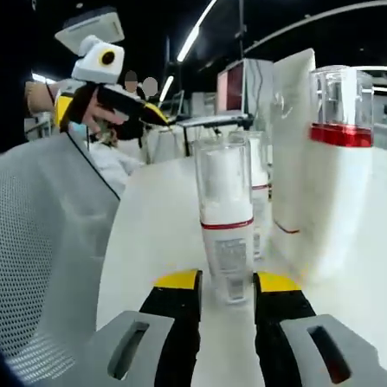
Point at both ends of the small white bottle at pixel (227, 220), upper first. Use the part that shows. (219, 137) and (235, 303)
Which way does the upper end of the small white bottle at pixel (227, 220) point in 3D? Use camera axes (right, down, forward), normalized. [-0.14, -0.94, -0.32]
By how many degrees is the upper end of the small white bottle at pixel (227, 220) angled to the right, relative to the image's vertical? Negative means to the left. -6
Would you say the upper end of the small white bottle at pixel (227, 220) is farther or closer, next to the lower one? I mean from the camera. closer
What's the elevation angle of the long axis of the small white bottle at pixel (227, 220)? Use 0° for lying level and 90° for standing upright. 85 degrees
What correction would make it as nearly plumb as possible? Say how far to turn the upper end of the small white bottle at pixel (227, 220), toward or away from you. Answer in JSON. {"turn": "toward", "degrees": 5}
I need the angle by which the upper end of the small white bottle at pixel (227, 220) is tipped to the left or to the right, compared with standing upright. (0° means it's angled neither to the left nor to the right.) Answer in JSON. {"direction": "left", "degrees": 1}
